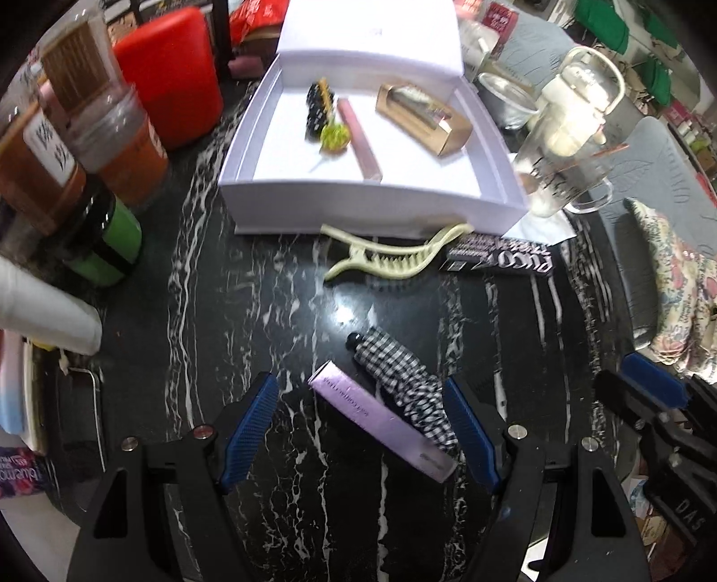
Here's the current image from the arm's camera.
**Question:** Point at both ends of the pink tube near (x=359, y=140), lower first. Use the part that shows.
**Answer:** (x=376, y=183) and (x=340, y=98)

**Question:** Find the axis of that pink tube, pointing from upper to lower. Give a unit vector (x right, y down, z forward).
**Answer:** [0.26, 0.93, -0.26]

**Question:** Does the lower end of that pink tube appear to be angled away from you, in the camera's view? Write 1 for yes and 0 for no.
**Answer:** 0

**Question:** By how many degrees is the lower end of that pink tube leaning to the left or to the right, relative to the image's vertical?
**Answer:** 23 degrees to the right

